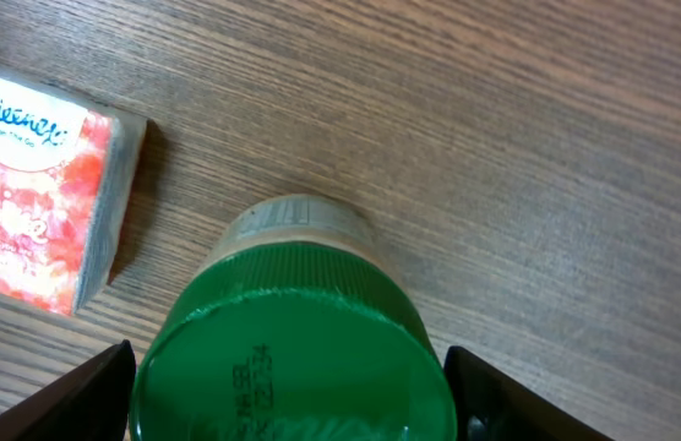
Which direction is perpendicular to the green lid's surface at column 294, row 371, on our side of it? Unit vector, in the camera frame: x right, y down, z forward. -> [0.10, 0.24, -0.96]
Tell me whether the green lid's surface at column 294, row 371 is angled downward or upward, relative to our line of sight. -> down
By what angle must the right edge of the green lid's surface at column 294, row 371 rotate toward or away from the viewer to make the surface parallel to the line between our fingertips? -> turn it away from the viewer by 1°
